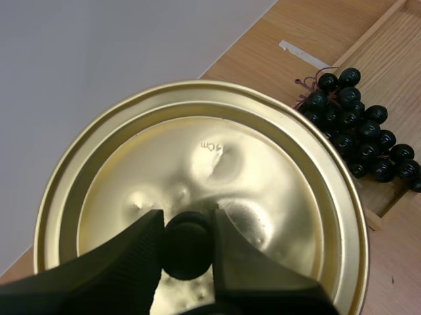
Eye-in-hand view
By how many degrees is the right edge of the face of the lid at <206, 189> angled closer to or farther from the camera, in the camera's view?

7 degrees closer

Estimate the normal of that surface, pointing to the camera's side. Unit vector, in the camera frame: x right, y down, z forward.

x=-0.11, y=-0.09, z=-0.99

